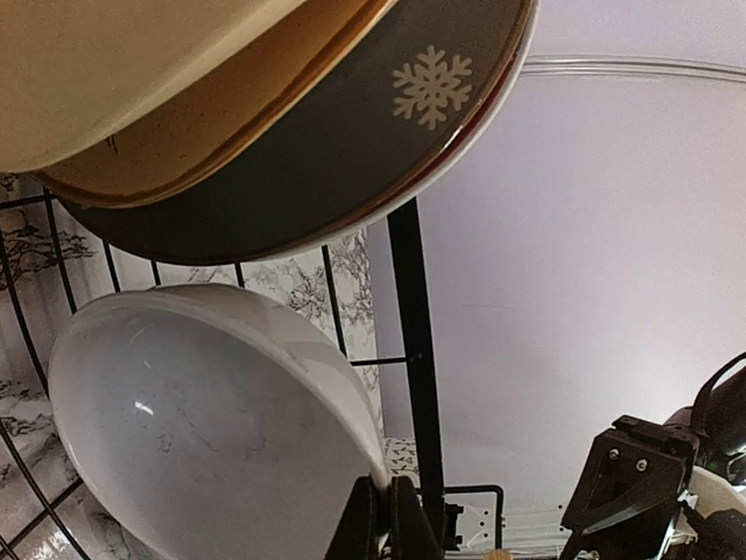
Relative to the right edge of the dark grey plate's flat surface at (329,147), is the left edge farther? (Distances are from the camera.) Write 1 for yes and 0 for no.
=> 1
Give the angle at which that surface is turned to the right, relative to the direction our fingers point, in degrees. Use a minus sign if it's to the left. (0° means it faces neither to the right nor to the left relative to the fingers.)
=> -4
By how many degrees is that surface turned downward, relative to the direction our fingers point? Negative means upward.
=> -1
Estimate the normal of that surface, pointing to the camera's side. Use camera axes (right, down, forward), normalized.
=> (-0.09, 0.36, -0.93)
